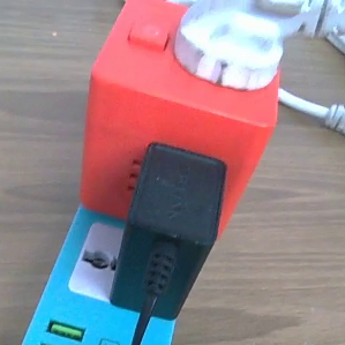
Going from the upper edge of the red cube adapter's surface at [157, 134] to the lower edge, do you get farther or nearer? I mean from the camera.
farther
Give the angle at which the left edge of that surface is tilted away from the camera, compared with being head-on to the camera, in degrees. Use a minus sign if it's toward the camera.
13
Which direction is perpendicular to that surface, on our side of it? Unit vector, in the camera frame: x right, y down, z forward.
[-0.17, 0.59, -0.79]
